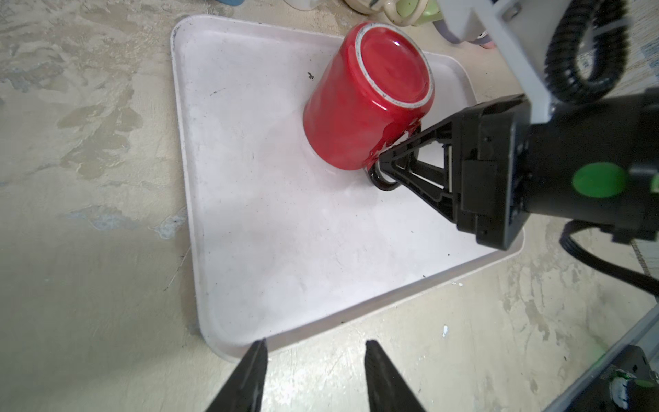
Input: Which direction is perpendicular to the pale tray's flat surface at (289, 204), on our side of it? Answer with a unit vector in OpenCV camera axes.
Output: [0.39, -0.19, -0.90]
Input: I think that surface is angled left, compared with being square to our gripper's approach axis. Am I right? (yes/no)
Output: No.
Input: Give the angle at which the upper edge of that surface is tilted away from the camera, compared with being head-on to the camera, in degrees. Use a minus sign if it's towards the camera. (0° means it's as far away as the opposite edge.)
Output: 11
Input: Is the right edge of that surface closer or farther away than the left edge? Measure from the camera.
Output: Farther away.
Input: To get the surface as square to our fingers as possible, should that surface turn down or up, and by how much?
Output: Turn it 40° down.
